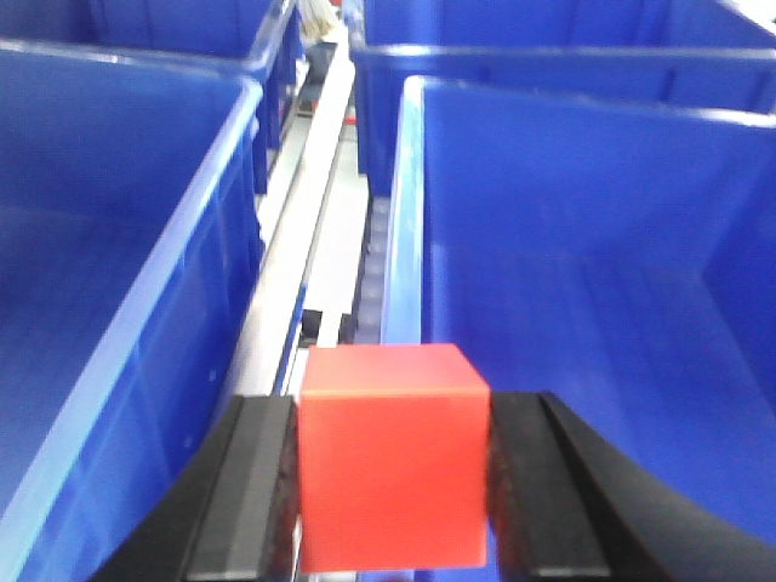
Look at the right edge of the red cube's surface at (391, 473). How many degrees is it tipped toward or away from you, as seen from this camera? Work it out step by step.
Normal (right, down, forward): (0.08, 0.30, -0.95)
Result: away by 6 degrees
